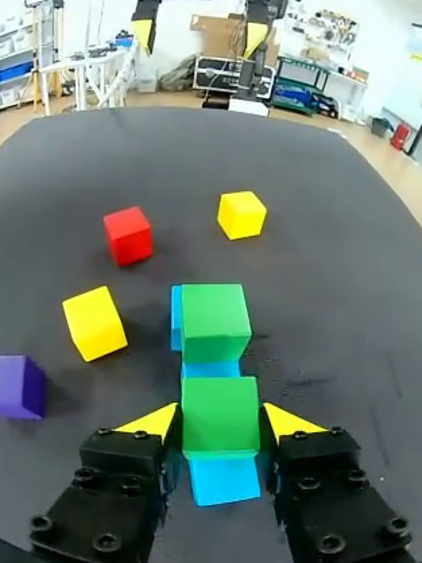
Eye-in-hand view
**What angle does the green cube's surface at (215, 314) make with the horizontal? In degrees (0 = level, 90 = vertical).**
1 degree.

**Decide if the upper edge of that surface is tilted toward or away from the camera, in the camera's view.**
Away.

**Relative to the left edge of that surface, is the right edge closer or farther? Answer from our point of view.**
Farther.

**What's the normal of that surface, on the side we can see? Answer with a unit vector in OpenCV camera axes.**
x=0.12, y=-0.62, z=-0.77

